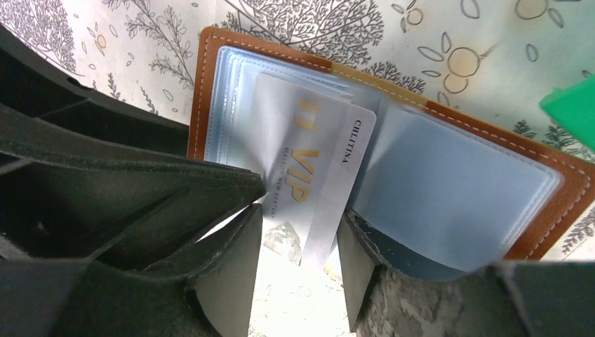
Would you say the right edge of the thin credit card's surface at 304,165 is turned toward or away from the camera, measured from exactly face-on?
Toward.
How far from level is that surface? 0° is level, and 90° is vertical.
1°.
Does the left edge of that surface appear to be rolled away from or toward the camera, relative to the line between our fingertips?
Away.
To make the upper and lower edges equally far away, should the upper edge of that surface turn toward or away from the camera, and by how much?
Turn it 21° away from the camera.
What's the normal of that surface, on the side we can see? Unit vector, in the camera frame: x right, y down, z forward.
(-0.45, 0.33, -0.83)
